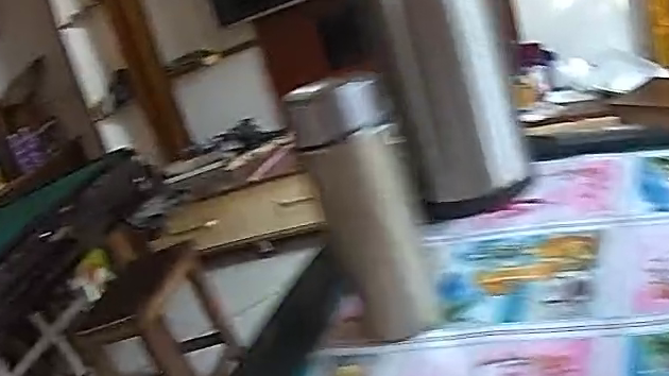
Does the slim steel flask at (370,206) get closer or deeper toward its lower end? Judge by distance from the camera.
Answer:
deeper
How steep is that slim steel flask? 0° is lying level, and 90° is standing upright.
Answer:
90 deg
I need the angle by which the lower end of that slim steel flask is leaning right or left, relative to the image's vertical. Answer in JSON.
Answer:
{"direction": "right", "degrees": 20}
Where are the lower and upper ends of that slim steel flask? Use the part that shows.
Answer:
(417,334) and (326,78)
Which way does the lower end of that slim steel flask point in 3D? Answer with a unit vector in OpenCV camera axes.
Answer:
(0.35, 0.88, 0.31)
